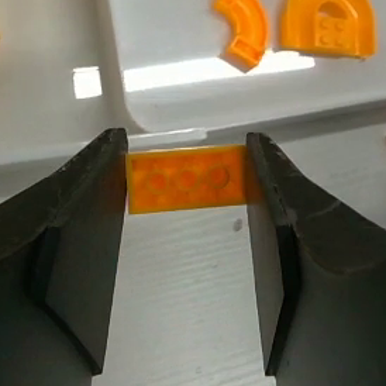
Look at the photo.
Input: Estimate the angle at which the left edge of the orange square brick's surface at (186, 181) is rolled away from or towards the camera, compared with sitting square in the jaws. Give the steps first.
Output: Normal (right, down, forward): (0.06, 0.26, -0.97)
Line between the fingertips: (1.00, 0.00, -0.05)
Result: 6° towards the camera
